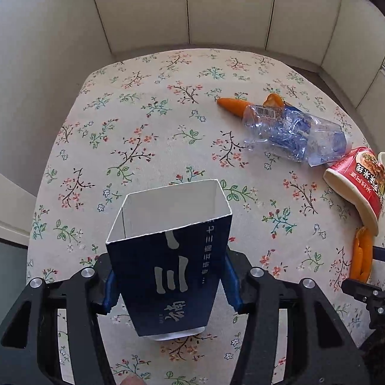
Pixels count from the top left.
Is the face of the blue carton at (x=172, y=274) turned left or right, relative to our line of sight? right
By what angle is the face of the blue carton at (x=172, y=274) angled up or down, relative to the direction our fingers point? down by 5°
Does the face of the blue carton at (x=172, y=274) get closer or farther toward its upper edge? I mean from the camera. closer
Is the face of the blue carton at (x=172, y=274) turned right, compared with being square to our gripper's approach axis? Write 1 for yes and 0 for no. 1
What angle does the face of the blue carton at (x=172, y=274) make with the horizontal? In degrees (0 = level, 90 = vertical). 45°
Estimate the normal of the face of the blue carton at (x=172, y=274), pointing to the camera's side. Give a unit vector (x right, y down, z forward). (0.27, 0.35, -0.90)
